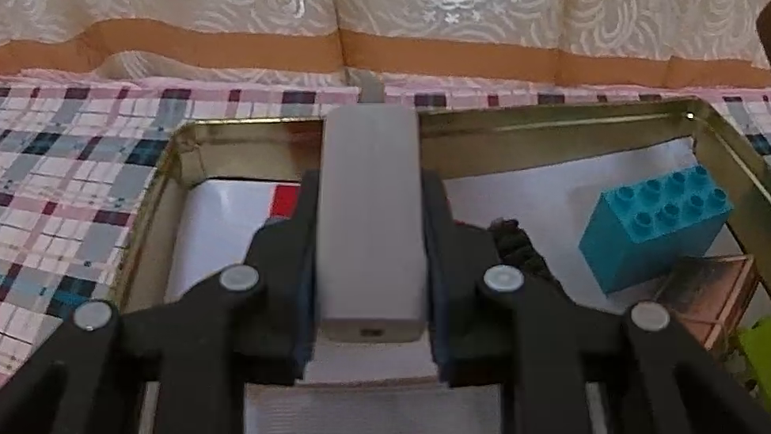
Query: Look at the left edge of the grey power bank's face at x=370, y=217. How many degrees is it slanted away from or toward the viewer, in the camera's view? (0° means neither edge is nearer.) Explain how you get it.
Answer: Normal (right, down, forward): x=0.02, y=-0.37, z=-0.93
Result: 0 degrees.
